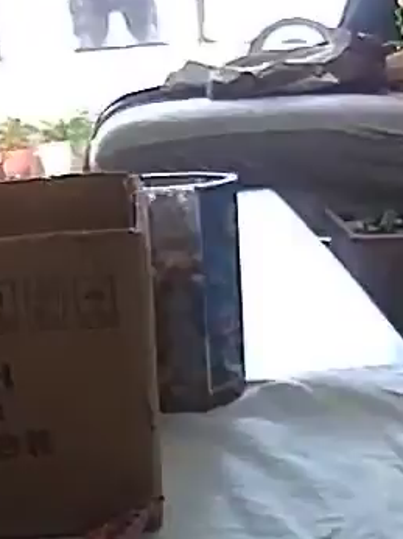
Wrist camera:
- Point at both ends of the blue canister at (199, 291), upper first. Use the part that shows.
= (192, 171) and (204, 412)
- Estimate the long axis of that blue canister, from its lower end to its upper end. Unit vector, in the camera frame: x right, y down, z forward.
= [-0.04, -0.98, -0.18]
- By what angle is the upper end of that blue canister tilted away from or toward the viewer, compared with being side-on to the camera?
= 12° toward the viewer
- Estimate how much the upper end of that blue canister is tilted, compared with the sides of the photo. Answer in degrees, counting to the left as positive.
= 3
